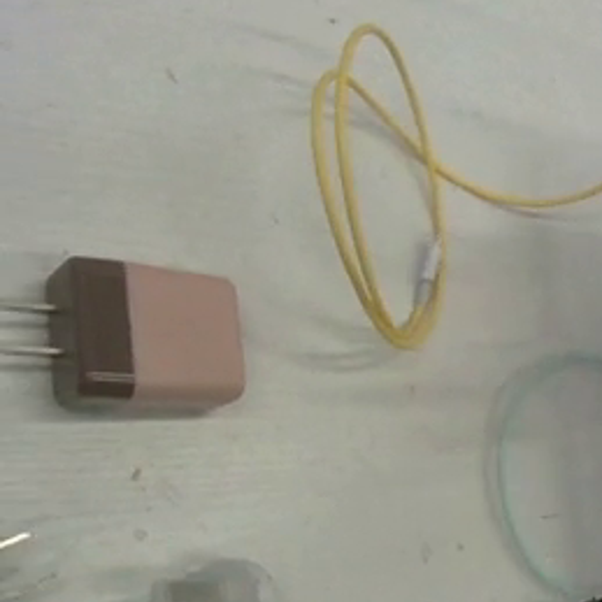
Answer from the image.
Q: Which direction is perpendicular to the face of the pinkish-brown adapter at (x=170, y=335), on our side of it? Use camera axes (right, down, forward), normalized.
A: (0.47, -0.28, -0.84)
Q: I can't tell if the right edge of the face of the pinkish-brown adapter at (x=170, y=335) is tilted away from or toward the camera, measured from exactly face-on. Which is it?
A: Away
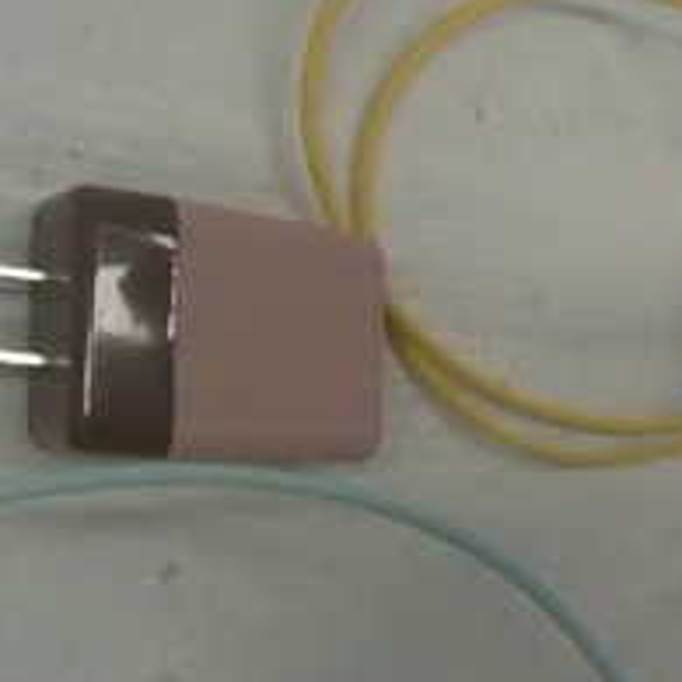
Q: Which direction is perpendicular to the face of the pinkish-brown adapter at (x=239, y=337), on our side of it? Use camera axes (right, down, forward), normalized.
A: (0.39, -0.08, -0.92)
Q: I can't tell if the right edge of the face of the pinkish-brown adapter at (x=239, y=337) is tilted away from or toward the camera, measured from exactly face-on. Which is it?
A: Away
